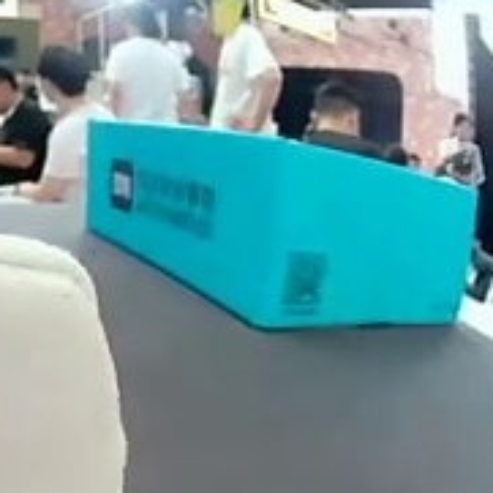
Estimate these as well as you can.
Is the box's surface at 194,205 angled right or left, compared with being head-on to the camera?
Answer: left
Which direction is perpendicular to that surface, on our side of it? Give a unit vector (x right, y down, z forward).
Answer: [-0.78, -0.02, -0.62]
